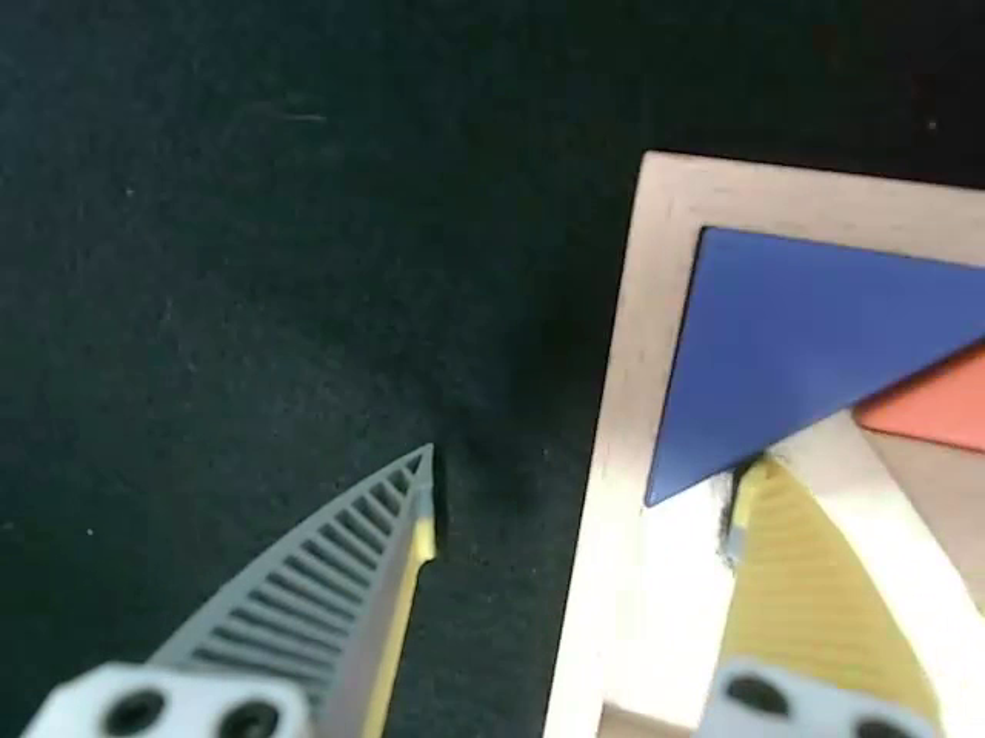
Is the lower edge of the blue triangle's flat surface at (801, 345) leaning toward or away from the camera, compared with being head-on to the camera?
away
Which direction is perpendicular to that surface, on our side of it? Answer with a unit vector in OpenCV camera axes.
[-0.26, 0.30, -0.92]
